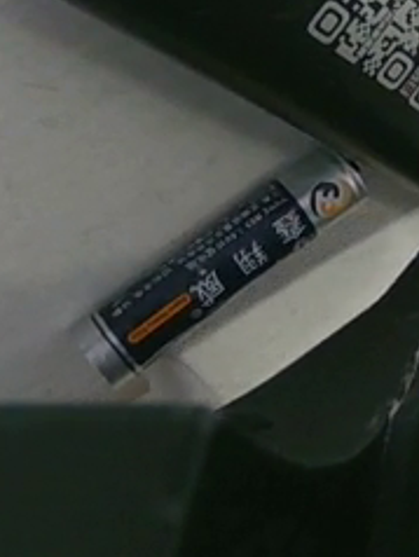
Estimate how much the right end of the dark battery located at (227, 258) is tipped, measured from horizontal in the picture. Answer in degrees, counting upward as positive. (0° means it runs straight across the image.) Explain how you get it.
Ends: right (351, 164); left (90, 362)
Result: 37

